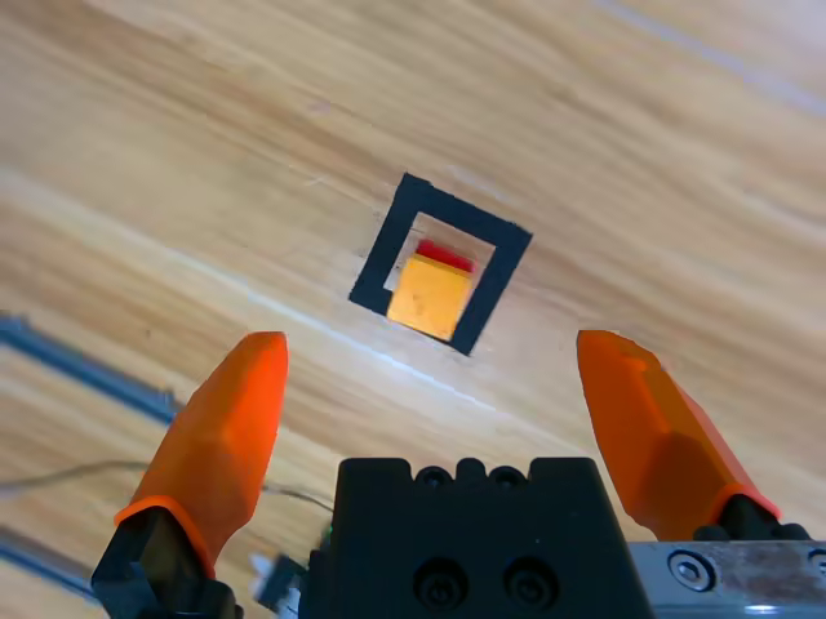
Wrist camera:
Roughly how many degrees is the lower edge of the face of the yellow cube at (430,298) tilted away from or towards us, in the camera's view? 8 degrees away from us
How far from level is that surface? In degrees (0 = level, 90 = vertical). 1 degree
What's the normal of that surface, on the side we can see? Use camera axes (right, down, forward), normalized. x=-0.10, y=0.17, z=-0.98
